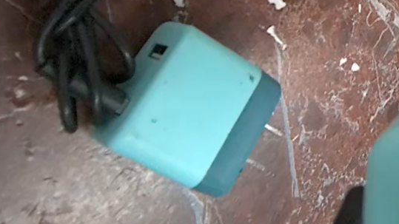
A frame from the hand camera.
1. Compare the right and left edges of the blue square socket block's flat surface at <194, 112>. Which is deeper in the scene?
Right
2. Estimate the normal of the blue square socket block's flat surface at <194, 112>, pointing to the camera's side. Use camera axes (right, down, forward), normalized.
[0.39, 0.19, -0.90]
